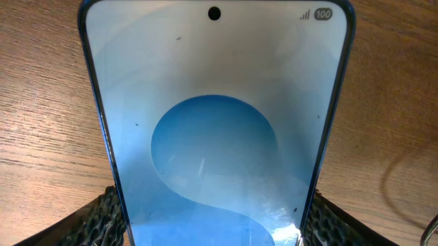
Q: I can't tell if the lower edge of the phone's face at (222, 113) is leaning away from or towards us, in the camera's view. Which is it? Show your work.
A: Normal (right, down, forward): (-0.03, 0.41, -0.91)
Result: Away
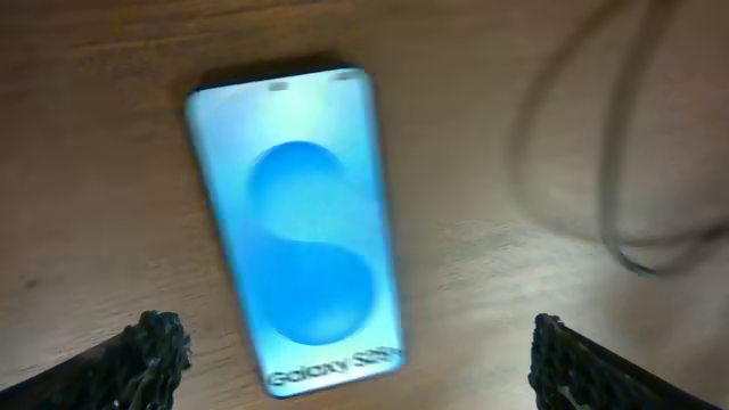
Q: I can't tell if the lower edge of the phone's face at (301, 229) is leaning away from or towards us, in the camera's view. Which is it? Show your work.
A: Normal (right, down, forward): (0.17, 0.28, -0.94)
Result: Away
